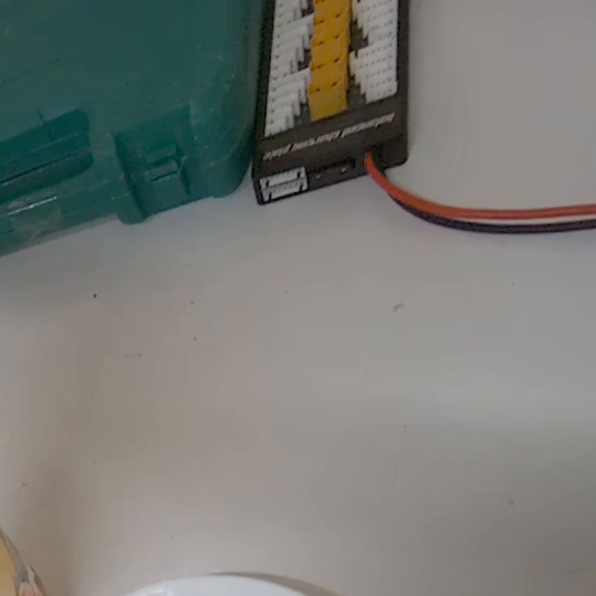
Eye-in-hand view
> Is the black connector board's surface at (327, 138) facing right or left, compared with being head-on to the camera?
Left.
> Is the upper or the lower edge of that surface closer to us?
The lower edge.
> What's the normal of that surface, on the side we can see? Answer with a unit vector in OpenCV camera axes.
x=-0.18, y=-0.65, z=-0.74
